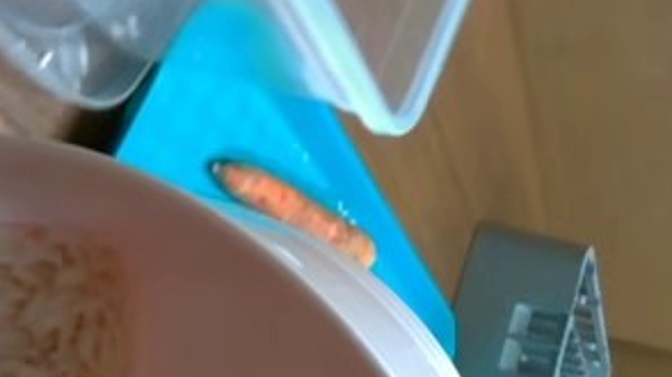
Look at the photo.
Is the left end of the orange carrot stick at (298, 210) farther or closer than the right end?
Closer.
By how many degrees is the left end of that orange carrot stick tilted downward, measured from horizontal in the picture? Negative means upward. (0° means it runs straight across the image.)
-27
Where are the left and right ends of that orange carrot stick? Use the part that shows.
(210, 165) and (379, 252)
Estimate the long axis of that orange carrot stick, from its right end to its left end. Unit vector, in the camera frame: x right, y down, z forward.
x=-0.56, y=-0.33, z=-0.76
